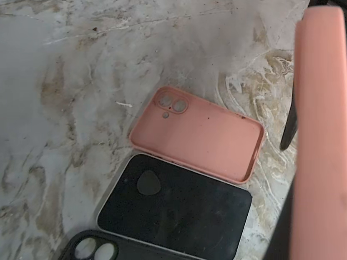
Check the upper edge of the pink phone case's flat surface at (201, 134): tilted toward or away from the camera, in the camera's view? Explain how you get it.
Normal (right, down, forward): x=-0.02, y=-0.23, z=-0.97
Result: Away from the camera.

